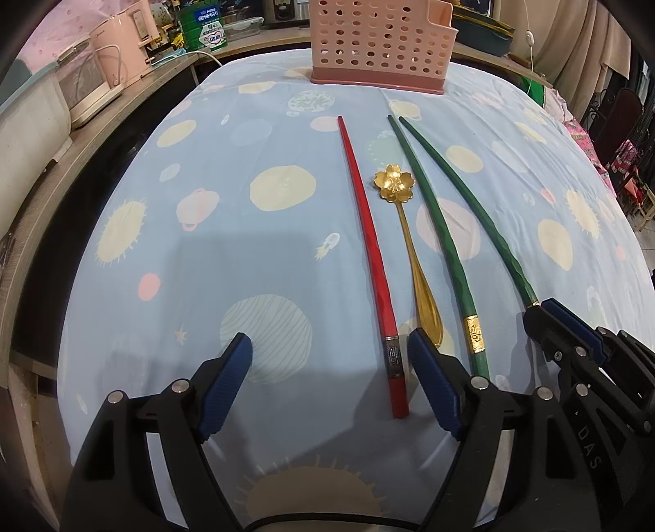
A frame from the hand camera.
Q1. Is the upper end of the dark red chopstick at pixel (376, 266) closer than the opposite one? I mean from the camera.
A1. no

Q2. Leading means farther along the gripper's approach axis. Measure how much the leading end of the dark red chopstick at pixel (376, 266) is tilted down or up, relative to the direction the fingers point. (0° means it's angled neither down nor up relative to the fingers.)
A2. up by 46 degrees

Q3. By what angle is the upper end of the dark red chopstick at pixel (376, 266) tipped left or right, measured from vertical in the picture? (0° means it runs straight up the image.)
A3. left by 12 degrees

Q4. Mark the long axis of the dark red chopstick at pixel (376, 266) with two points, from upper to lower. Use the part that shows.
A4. (339, 116) and (401, 418)

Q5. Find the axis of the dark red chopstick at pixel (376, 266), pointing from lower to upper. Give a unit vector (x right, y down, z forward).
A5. [-0.09, -0.87, 0.48]

